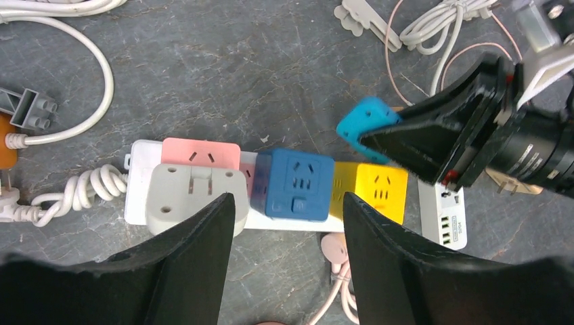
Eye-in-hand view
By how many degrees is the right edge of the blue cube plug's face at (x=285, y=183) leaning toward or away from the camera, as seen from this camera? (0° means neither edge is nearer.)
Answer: Away from the camera by 17°
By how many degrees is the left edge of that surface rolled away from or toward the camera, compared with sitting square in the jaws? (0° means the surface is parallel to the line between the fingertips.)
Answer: Toward the camera by 18°
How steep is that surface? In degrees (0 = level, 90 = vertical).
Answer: 2°
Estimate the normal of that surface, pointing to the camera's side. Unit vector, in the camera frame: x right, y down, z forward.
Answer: x=0.30, y=-0.02, z=-0.95
